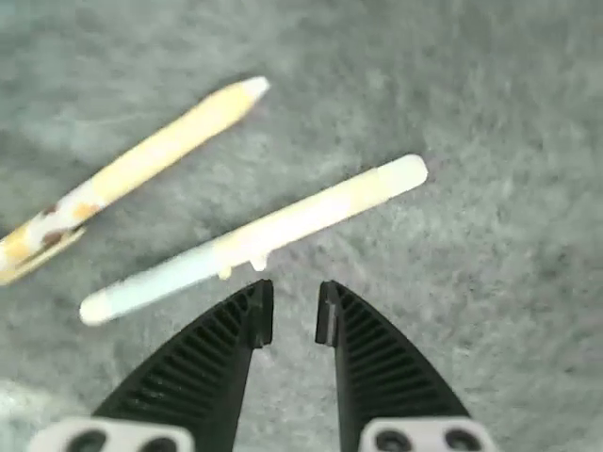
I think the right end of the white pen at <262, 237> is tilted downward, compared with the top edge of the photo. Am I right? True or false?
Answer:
False.
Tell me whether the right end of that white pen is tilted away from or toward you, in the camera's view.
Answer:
Toward.
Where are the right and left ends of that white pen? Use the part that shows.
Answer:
<424, 164> and <80, 317>
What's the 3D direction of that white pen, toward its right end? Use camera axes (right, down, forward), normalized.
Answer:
(0.89, -0.39, -0.22)
